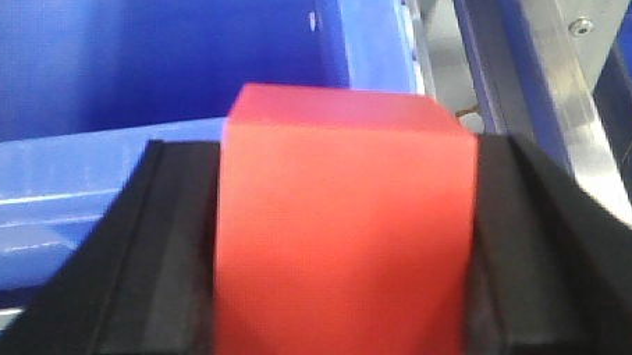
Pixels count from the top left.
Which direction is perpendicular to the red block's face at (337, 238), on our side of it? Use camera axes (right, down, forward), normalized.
(0.11, 0.29, -0.95)
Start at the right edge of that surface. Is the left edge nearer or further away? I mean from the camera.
nearer
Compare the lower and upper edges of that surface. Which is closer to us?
upper
